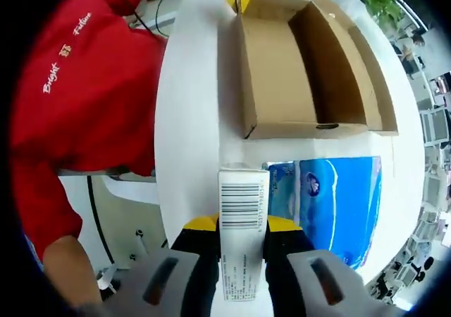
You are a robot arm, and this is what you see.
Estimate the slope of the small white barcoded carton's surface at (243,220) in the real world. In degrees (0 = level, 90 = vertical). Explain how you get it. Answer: Normal (right, down, forward): [0.00, -0.01, -1.00]
Up: [-0.02, -0.02, -1.00]
Result: 1 degree.
